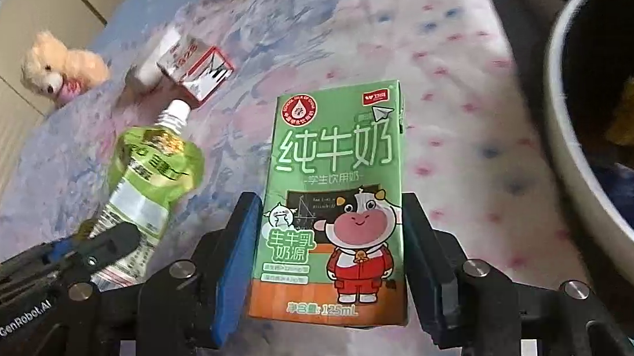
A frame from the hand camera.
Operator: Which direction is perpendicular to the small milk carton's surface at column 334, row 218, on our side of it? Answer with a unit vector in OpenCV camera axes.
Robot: [-0.30, -0.41, -0.86]
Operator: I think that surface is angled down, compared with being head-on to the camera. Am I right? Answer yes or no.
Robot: No.
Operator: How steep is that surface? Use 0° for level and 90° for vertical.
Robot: 12°.
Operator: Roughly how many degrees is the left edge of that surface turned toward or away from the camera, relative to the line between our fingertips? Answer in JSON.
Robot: {"direction": "away", "degrees": 16}
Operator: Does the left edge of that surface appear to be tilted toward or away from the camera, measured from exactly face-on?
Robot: Away.
